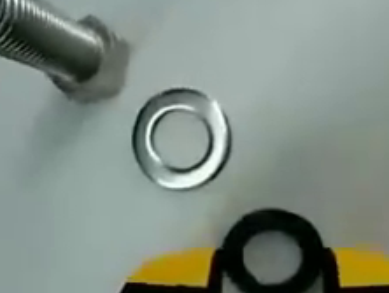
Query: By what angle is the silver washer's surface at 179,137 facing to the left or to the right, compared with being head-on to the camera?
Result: Left by 15 degrees
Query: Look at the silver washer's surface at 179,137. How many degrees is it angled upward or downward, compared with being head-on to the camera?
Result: Up by 2 degrees
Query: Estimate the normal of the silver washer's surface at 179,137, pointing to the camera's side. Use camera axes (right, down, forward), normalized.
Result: [-0.21, -0.01, -0.98]
